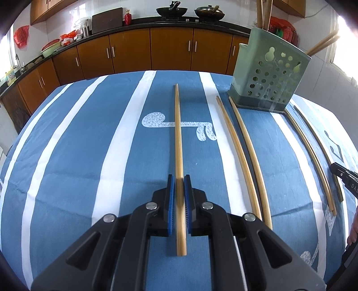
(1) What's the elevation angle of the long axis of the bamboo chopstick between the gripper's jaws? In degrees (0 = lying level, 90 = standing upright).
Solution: 1°
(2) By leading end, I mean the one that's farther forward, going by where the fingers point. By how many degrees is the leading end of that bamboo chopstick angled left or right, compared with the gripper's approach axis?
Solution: left by 1°
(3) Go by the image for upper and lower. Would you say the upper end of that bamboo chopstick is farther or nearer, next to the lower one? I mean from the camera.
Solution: farther
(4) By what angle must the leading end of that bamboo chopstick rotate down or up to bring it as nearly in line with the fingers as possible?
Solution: turn it down by 35°
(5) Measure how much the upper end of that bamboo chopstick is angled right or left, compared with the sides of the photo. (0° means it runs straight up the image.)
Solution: left by 2°
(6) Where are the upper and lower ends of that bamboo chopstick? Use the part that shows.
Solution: (176, 83) and (181, 256)
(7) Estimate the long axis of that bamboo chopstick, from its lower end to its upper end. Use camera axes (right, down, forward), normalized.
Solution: x=-0.02, y=-0.77, z=0.64
